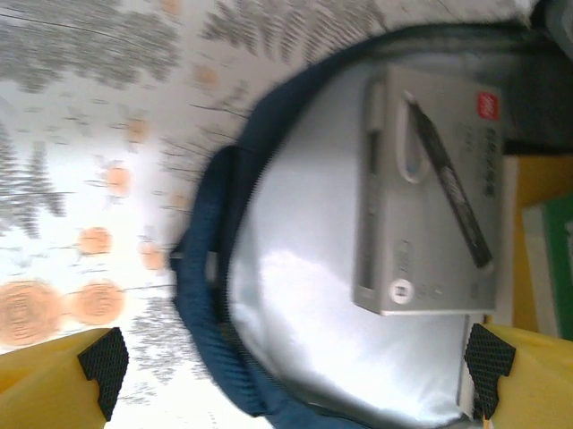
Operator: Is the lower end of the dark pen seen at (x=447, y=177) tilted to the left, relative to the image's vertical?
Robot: No.
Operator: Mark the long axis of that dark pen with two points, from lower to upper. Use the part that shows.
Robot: (x=487, y=266) and (x=408, y=92)
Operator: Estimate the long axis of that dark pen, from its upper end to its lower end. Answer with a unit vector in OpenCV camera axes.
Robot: (0.44, 0.90, 0.05)
